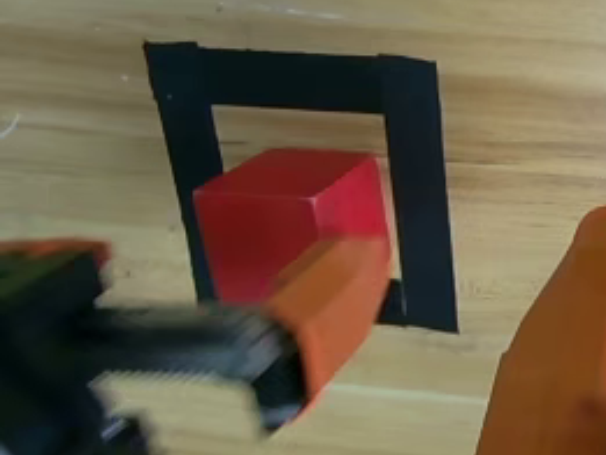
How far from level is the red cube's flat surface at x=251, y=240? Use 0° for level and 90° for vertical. 1°.
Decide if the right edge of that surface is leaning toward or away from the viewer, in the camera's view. Toward.
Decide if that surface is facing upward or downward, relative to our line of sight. Down.
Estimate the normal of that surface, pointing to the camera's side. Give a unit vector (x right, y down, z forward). [-0.47, 0.42, -0.77]
